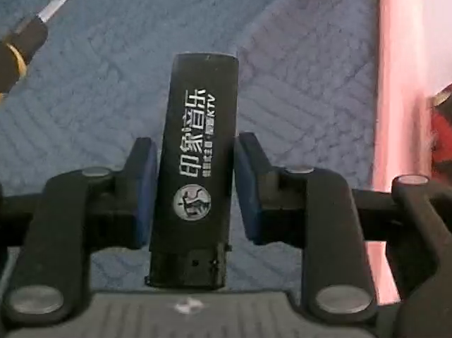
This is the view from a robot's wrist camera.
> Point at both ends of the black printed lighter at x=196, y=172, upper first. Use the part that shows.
x=208, y=52 and x=184, y=291
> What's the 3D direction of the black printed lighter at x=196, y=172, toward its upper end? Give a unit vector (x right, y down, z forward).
(0.06, -0.90, 0.43)
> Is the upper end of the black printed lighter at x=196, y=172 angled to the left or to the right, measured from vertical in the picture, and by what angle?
right by 6 degrees
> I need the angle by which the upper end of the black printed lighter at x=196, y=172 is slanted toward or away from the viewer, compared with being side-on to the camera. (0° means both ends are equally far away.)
away by 26 degrees
